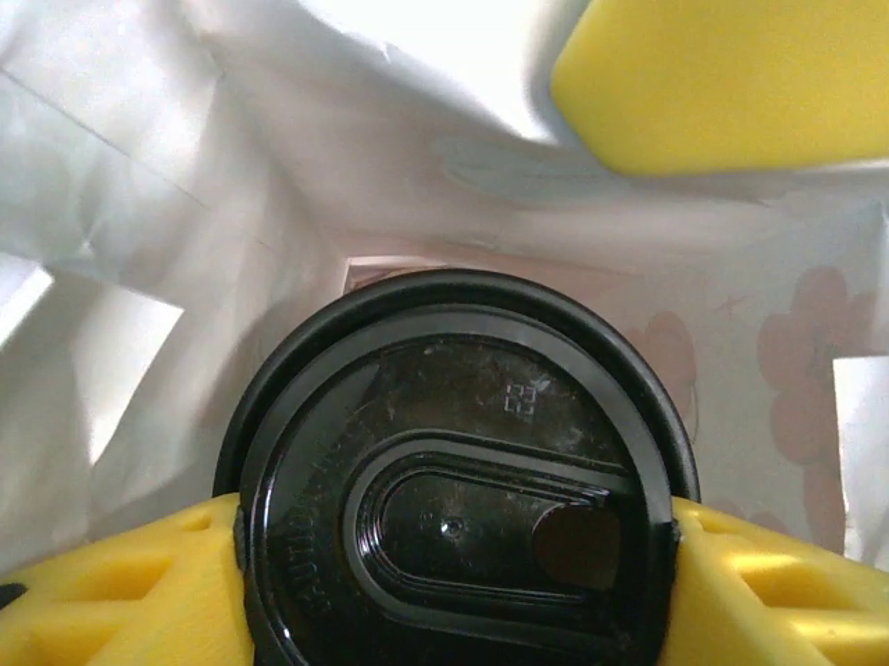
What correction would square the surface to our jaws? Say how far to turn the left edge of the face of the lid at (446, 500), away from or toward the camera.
Turn it away from the camera by 2°
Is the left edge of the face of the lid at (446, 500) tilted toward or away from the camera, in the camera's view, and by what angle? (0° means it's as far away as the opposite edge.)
Toward by 1°
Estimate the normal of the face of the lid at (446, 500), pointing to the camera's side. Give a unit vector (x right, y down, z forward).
(0.02, -0.17, -0.98)
